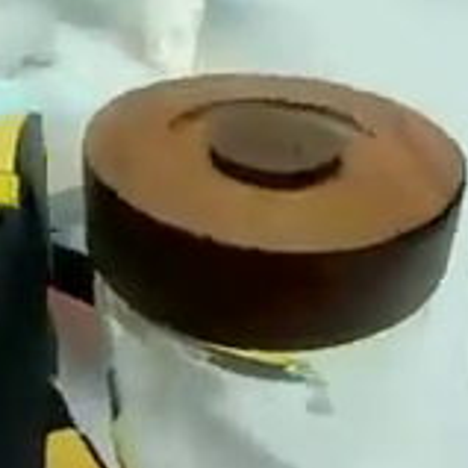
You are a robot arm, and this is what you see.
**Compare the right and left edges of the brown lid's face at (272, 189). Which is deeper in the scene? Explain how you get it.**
Normal (right, down, forward): [0.11, -0.69, -0.71]
Result: The right edge

